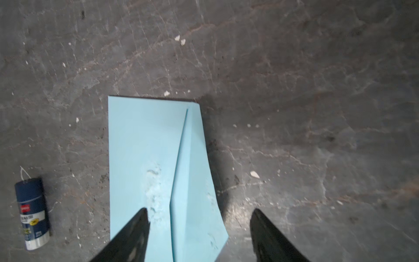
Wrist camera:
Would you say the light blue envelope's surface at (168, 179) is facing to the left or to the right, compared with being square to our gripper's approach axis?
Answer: Left.
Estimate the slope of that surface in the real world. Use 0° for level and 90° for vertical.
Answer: 2 degrees.
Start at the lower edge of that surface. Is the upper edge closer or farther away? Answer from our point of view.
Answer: Closer.
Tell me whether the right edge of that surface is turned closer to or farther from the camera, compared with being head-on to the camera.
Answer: Closer.
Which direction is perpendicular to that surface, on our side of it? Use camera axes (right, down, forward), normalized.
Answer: (-0.21, 0.10, -0.97)
